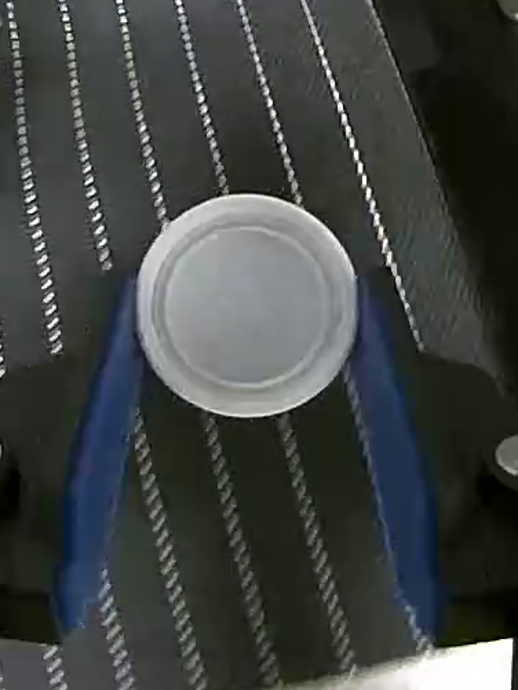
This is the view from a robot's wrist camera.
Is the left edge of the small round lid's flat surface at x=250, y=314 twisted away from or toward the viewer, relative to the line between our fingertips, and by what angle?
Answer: 12° away
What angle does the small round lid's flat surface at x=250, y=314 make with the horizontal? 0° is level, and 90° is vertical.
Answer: 18°
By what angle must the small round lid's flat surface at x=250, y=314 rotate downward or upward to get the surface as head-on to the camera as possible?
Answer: turn it 5° up
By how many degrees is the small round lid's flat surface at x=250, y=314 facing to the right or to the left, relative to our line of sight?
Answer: 11° left
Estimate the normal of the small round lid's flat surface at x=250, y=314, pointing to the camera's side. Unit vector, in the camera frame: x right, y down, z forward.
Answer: x=-0.18, y=0.13, z=-0.98
